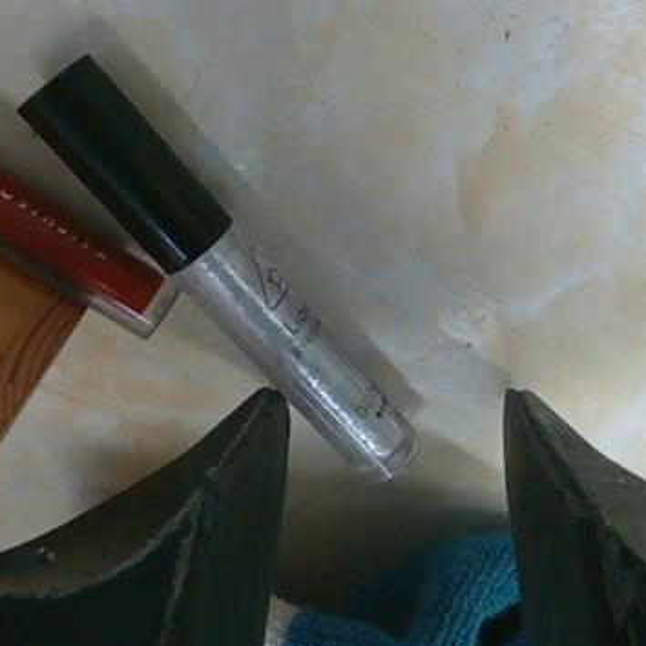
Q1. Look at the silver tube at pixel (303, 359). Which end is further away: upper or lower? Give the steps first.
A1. Ends: upper (202, 251); lower (405, 467)
Axis, lower to upper (right, down, forward): x=-0.61, y=-0.68, z=-0.41
Result: the lower end

